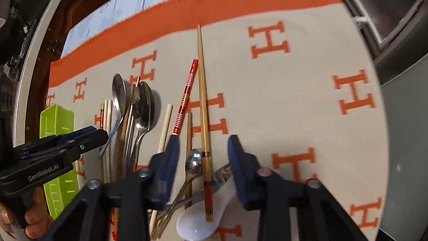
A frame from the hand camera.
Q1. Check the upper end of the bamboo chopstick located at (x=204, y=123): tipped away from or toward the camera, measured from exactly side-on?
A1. Away

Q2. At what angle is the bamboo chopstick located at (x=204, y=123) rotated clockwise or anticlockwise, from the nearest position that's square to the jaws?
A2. Anticlockwise by 4 deg

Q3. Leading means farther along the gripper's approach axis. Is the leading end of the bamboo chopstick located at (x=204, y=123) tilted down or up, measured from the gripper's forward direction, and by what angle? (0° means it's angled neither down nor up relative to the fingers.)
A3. Up by 55 deg

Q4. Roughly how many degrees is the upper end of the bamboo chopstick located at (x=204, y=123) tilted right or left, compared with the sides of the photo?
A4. Left by 3 deg

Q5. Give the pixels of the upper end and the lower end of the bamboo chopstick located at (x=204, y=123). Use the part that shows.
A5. (x=199, y=24) and (x=210, y=222)

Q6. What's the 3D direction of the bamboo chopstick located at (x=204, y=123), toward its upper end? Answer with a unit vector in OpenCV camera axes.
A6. [-0.07, -0.98, 0.20]

